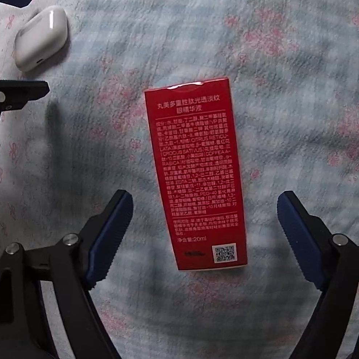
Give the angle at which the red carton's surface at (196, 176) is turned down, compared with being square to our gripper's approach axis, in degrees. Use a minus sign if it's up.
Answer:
-12
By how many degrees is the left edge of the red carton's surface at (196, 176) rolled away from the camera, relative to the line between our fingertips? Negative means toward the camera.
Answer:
2
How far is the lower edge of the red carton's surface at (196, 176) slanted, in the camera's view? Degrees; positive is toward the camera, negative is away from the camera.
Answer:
-14
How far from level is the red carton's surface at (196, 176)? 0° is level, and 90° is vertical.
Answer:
3 deg
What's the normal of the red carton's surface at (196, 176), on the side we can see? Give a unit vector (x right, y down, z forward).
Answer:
(-0.13, 0.25, -0.96)
